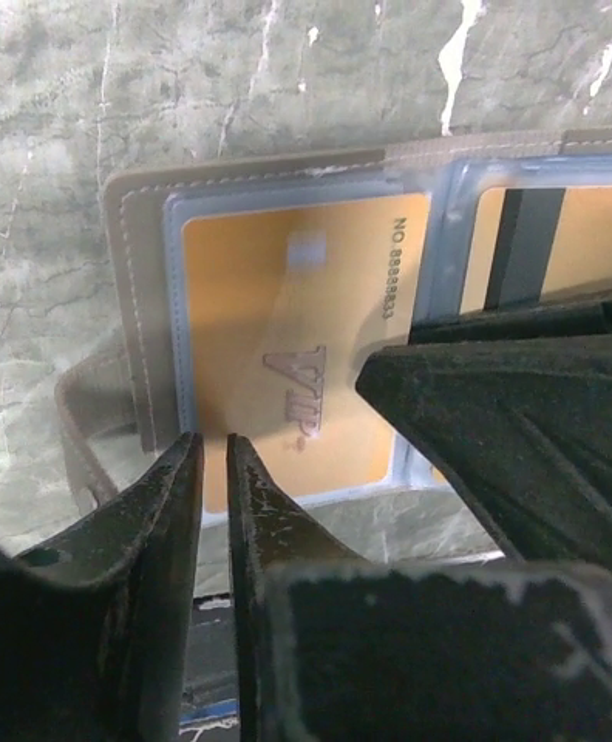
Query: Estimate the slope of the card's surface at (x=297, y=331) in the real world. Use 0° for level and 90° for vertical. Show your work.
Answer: Normal (right, down, forward): x=0.28, y=0.53, z=-0.80
Up: x=0.31, y=0.52, z=-0.79
Result: 1°
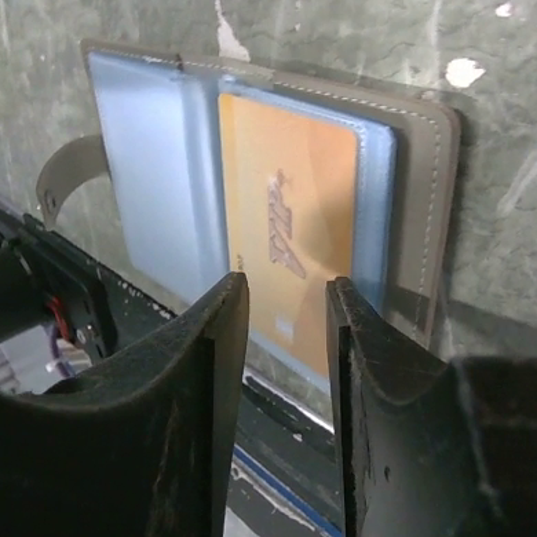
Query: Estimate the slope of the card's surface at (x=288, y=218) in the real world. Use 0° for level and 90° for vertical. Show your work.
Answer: Normal (right, down, forward): x=-0.71, y=0.41, z=-0.58
Up: x=-0.73, y=0.40, z=-0.55
Result: 2°
